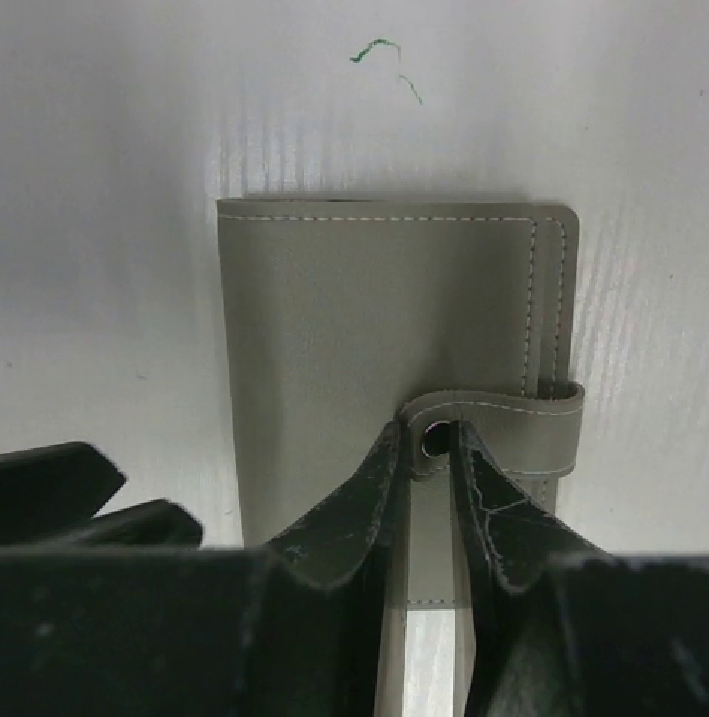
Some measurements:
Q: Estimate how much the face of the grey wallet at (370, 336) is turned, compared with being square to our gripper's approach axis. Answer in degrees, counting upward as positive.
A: 35
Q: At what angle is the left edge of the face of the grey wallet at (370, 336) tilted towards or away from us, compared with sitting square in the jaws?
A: away by 3 degrees
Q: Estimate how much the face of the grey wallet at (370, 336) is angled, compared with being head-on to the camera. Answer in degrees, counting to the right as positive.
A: -9
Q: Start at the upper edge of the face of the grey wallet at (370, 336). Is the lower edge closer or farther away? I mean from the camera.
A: farther away
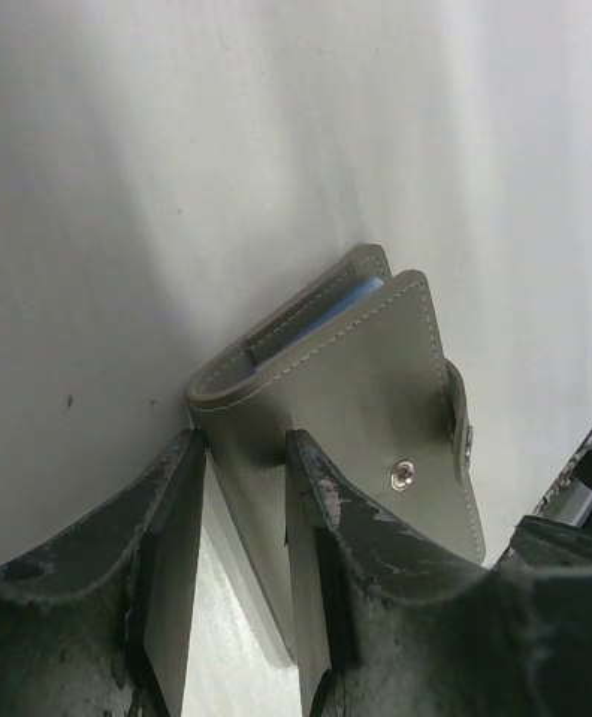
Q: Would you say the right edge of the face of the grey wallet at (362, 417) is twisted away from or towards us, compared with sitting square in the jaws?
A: away
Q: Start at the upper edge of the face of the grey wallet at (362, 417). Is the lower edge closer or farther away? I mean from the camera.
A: farther away
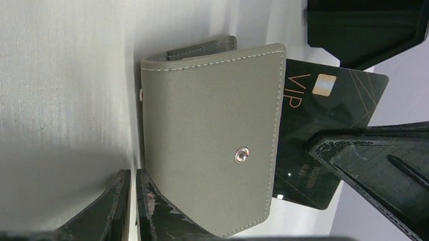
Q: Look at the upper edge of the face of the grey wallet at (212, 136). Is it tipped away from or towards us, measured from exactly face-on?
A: towards
